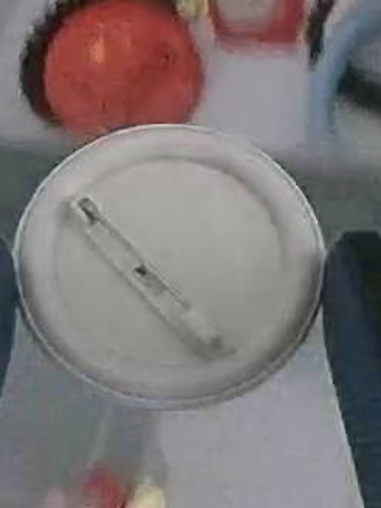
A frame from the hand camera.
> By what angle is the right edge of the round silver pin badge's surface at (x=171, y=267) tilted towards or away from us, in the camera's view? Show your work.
Normal (right, down, forward): [0.01, -0.24, -0.97]
Result: 1° towards.
